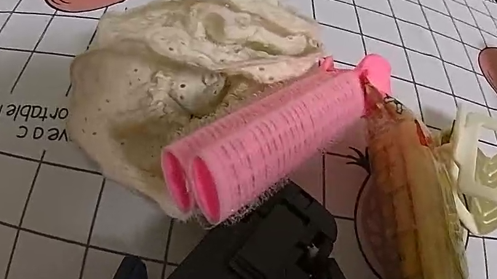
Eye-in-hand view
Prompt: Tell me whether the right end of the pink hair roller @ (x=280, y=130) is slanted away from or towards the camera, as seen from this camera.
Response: away

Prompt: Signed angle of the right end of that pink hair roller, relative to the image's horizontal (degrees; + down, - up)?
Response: -32

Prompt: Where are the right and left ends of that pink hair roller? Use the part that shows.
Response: (x=388, y=63) and (x=172, y=198)

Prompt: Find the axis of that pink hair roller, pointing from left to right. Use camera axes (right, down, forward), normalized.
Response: x=0.65, y=-0.39, z=0.65

